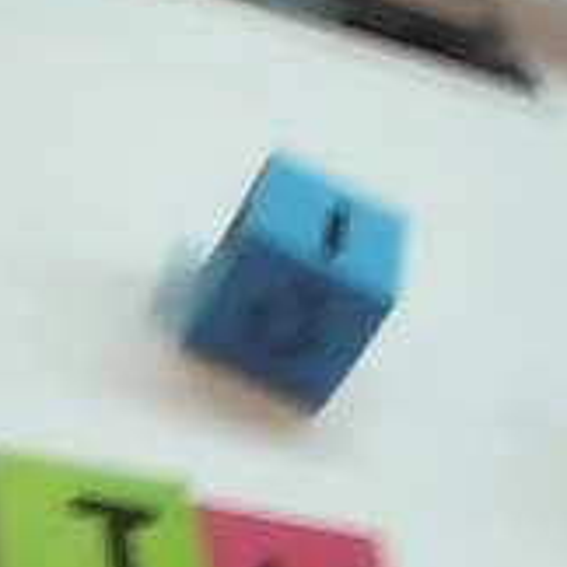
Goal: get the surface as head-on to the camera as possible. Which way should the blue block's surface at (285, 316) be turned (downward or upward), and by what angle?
Turn it 35 deg up

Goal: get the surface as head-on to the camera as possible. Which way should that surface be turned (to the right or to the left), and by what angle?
Turn it 9 deg right

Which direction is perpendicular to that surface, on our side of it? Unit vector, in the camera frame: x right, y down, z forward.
(-0.13, 0.55, -0.83)

